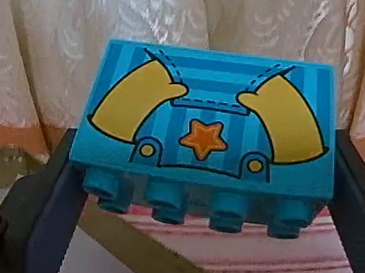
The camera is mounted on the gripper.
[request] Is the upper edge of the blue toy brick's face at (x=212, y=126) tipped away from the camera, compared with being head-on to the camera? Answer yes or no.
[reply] yes
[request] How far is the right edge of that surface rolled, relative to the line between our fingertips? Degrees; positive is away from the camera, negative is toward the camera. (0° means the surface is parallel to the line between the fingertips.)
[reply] -2
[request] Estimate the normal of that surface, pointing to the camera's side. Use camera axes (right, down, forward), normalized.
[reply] (-0.07, -0.41, -0.91)
